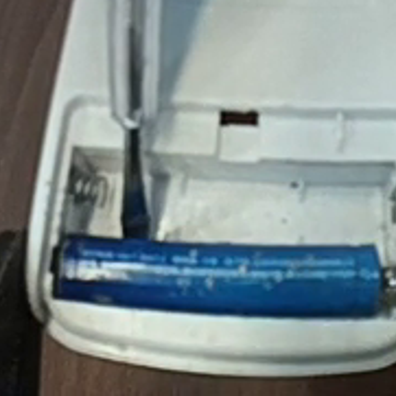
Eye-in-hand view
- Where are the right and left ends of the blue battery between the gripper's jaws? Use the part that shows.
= 384,284 and 55,266
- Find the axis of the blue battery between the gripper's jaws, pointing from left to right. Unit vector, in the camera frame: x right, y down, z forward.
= [1.00, 0.06, -0.06]
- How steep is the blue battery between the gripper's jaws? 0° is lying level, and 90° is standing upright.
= 38 degrees
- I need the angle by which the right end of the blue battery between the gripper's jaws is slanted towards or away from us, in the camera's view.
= 2 degrees towards us
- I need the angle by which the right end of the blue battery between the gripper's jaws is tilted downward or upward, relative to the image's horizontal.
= 3 degrees downward
